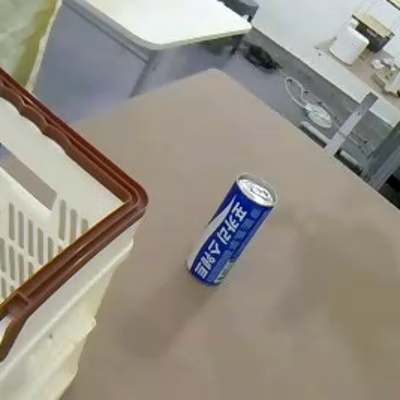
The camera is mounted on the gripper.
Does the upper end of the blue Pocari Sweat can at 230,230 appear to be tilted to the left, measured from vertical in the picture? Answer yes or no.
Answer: no
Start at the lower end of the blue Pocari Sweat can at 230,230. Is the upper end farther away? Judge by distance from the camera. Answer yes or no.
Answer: no
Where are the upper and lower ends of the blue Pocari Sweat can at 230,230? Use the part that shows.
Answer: 263,181 and 199,280
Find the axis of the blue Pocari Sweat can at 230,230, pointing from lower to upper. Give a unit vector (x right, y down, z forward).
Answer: [0.45, -0.76, -0.48]
